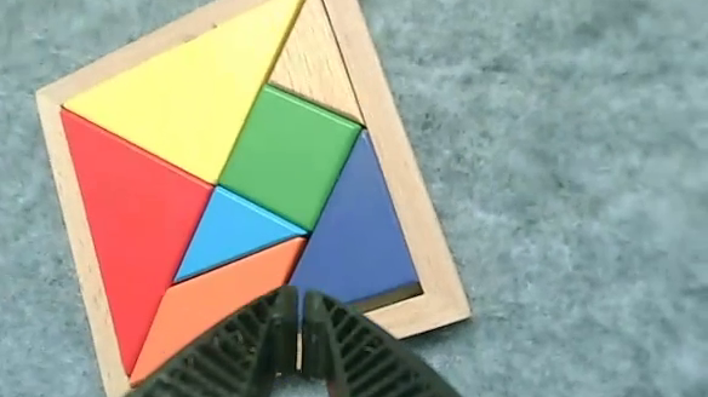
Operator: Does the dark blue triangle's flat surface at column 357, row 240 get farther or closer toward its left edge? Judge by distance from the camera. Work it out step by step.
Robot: Normal (right, down, forward): (-0.24, -0.11, -0.96)
Result: Farther.
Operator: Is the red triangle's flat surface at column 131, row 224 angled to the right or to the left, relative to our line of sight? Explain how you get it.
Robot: Normal (right, down, forward): (-0.25, -0.09, -0.96)
Result: Left.
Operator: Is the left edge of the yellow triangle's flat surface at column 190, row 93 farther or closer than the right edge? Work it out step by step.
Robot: Normal (right, down, forward): (-0.23, -0.10, -0.97)
Result: Farther.
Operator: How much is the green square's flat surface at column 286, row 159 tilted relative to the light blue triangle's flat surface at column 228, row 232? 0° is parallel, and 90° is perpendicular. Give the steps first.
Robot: Normal (right, down, forward): (-0.23, -0.10, -0.97)
Other normal: (-0.25, -0.08, -0.97)
Result: 1 degree.
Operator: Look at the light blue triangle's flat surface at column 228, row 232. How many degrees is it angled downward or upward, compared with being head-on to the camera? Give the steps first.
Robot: Normal (right, down, forward): (-0.25, -0.08, -0.97)
Result: Up by 2 degrees.
